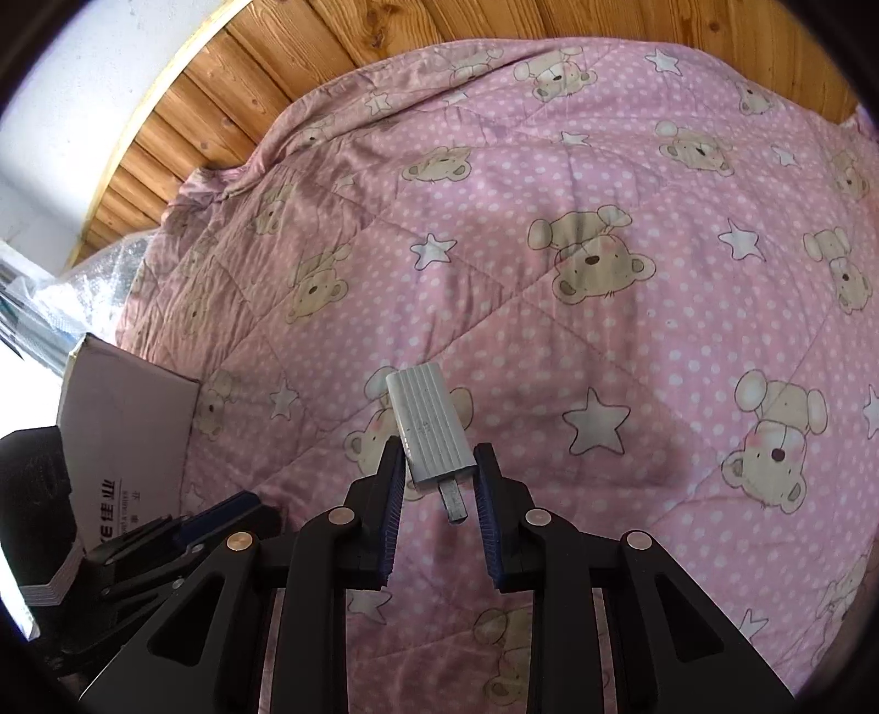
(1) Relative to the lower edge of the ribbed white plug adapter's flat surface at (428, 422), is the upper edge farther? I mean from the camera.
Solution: yes
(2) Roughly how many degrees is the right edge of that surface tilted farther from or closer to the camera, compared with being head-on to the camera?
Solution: 5 degrees closer
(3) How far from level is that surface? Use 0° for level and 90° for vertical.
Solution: 23 degrees
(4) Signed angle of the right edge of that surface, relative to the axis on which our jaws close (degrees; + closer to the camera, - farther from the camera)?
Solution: 4
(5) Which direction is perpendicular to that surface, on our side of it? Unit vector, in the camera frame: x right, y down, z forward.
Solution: x=-0.05, y=-0.56, z=-0.83
